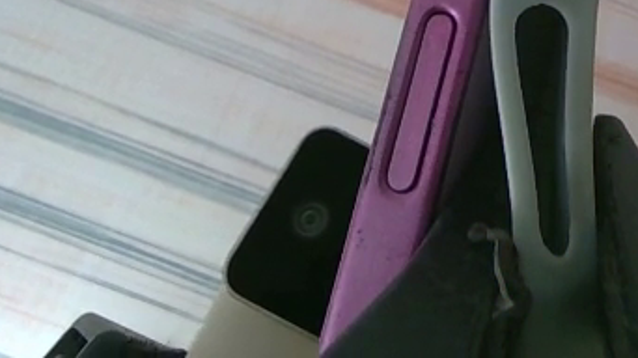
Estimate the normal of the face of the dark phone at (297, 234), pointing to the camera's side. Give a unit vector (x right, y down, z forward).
(-0.08, -0.15, -0.99)
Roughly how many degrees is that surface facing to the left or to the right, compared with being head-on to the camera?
6° left
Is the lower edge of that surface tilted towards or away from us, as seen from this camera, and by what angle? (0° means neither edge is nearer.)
5° towards
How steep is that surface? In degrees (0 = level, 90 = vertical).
88°
